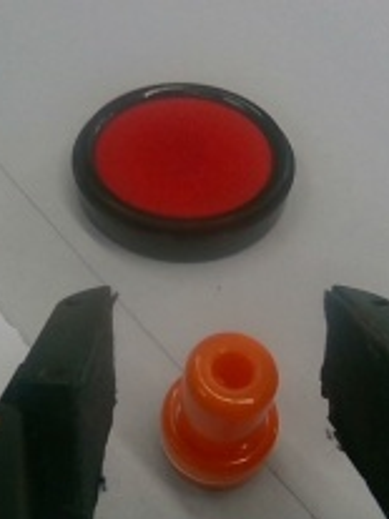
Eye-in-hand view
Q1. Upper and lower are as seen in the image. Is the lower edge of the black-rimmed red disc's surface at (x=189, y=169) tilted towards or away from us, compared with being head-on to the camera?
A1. towards

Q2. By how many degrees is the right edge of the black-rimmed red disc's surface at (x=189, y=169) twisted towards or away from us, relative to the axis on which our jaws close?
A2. 1 degree away

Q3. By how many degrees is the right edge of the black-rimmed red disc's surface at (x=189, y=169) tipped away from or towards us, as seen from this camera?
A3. 3 degrees away

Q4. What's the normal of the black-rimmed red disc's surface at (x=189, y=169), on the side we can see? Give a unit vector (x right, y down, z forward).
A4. [0.05, -0.61, -0.79]

